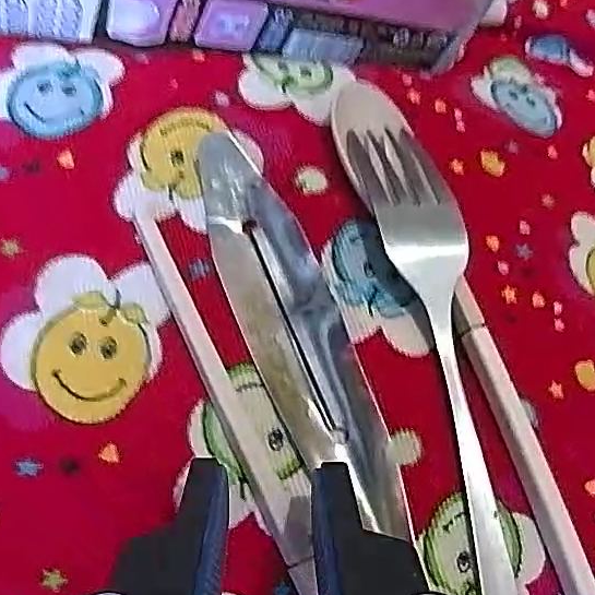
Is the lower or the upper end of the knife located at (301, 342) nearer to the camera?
The lower end
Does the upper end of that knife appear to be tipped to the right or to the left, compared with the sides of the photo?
To the left
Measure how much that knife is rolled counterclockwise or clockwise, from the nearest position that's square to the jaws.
30 deg counterclockwise
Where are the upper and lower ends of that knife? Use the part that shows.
(201, 138) and (400, 545)
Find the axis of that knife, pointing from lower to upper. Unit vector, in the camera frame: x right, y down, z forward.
x=-0.42, y=-0.84, z=0.35
